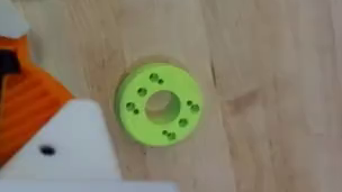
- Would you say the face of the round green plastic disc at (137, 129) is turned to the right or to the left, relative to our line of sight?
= To the right
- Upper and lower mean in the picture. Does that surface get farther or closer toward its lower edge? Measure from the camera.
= Farther
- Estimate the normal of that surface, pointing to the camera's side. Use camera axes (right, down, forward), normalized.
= (0.43, 0.27, -0.86)
